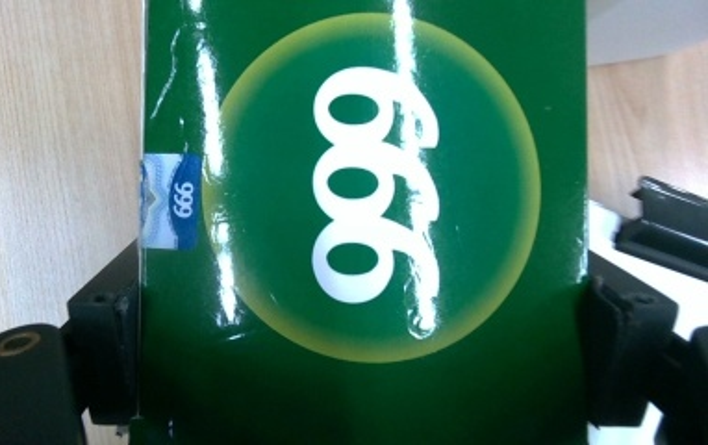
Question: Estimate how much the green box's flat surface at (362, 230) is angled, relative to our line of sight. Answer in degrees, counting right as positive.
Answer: 8

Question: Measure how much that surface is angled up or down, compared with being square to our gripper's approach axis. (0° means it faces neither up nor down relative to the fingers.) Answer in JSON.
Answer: {"direction": "up", "degrees": 17}

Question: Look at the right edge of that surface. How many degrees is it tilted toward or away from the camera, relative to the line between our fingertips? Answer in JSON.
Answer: {"direction": "away", "degrees": 1}

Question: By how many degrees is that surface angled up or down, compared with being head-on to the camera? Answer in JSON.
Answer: {"direction": "down", "degrees": 2}

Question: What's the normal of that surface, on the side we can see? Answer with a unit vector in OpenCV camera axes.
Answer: (0.11, 0.02, -0.99)

